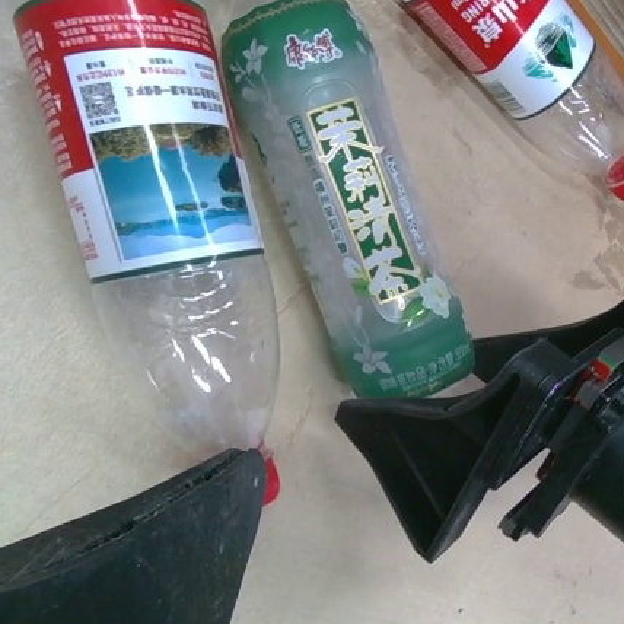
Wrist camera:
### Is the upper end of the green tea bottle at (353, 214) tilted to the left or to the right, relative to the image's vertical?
Left

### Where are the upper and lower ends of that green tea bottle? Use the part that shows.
(272, 1) and (423, 396)

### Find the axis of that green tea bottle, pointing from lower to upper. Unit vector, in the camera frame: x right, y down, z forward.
[-0.37, -0.92, -0.09]

